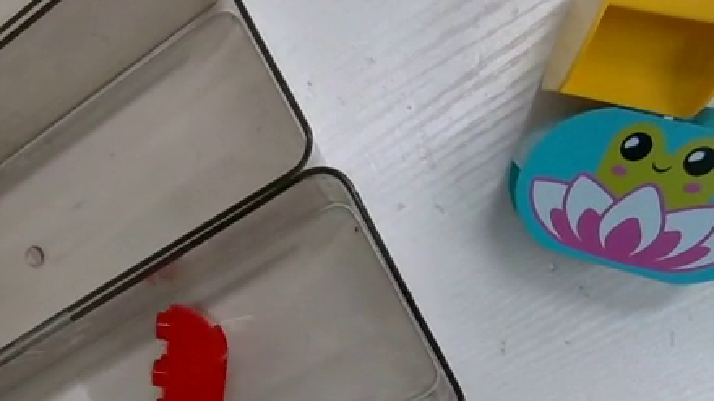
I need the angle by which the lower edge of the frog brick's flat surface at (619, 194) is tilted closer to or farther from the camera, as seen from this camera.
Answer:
farther by 8 degrees
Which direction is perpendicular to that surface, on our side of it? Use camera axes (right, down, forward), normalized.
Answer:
(-0.12, 0.12, -0.99)
